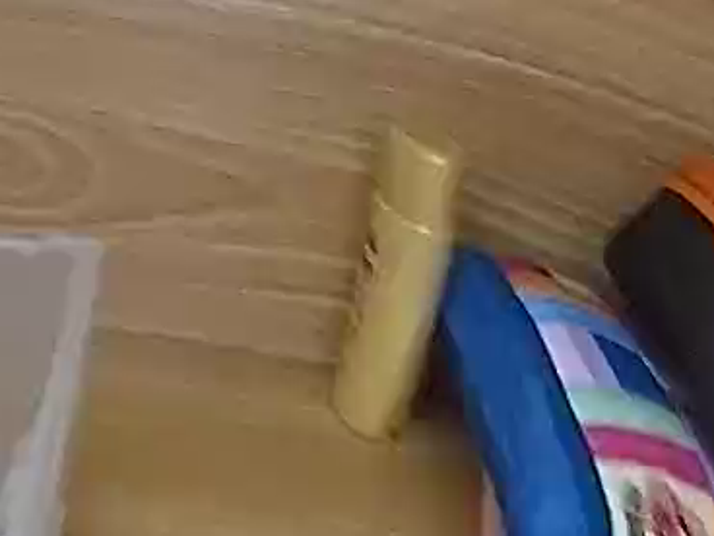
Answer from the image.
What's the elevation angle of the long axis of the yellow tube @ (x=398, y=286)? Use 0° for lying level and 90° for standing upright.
89°.

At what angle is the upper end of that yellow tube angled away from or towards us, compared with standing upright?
Towards by 1°.

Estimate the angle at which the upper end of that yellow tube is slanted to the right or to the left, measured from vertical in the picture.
Right by 12°.

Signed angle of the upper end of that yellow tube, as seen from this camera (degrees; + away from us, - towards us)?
-20

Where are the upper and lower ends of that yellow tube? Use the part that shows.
(x=425, y=134) and (x=363, y=437)

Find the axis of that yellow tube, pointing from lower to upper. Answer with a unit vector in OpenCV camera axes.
x=0.21, y=-0.92, z=-0.33

